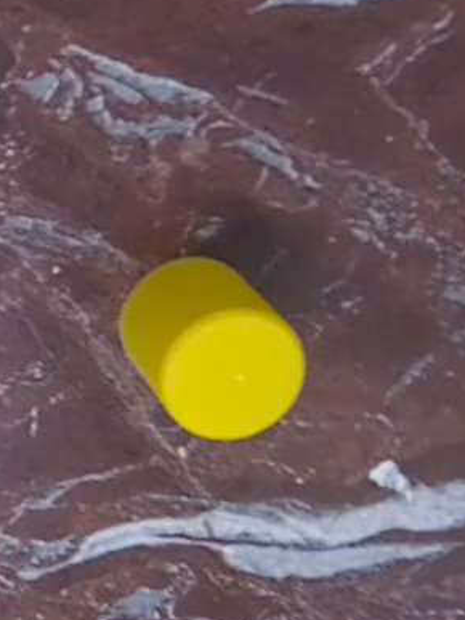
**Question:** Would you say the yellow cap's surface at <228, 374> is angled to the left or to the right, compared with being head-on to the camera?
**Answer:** Right

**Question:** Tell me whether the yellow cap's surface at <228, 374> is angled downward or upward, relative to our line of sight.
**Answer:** Down

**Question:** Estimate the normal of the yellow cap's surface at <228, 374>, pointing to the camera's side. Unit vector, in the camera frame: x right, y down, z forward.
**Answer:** [0.33, 0.37, -0.87]

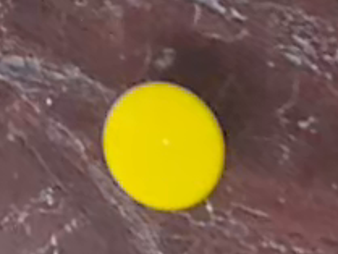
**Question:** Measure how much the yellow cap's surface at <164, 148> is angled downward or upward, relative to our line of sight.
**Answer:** 0°

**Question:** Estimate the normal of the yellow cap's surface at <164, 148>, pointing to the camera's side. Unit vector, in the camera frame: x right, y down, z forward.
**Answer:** [-0.08, -0.01, -1.00]

